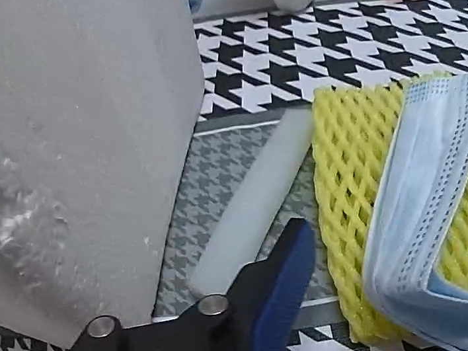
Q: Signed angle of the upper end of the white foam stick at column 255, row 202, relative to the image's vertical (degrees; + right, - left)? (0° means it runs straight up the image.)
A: 30
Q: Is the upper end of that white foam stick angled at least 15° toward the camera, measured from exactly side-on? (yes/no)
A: No.
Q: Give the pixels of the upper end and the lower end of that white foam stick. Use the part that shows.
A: column 311, row 108 and column 204, row 297
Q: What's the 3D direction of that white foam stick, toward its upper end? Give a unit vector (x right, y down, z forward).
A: x=0.49, y=-0.73, z=0.46
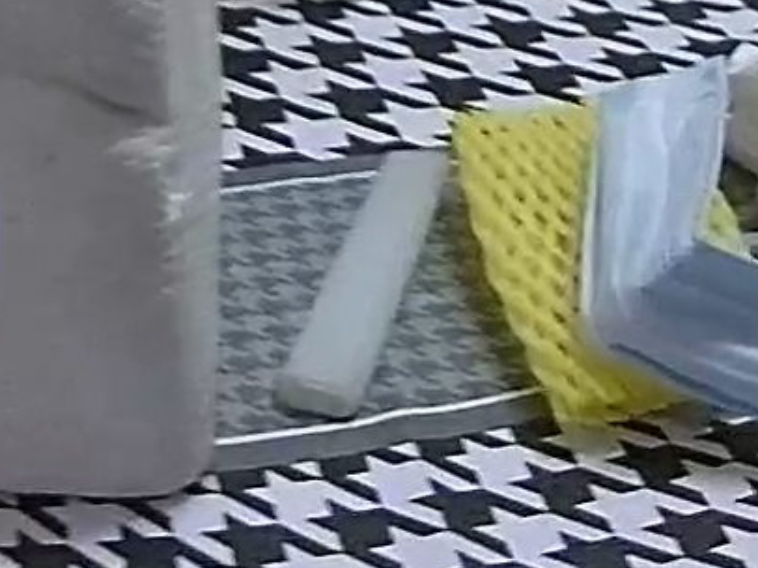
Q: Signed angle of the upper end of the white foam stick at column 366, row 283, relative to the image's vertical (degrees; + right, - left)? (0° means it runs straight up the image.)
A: 23
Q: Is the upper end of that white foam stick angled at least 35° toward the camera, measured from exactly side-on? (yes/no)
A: No.
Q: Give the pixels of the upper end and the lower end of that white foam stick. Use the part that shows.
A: column 425, row 143 and column 306, row 421
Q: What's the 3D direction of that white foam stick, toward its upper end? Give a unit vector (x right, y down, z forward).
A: x=0.27, y=-0.65, z=0.71
